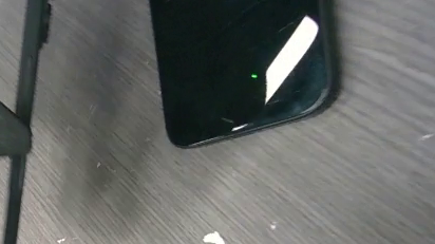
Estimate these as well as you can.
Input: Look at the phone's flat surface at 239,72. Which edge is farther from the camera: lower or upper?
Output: upper
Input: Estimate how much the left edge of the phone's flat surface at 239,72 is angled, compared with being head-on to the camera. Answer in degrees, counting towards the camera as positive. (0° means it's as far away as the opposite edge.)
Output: -29
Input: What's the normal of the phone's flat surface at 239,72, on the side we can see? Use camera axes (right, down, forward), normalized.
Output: x=-0.50, y=-0.08, z=-0.86
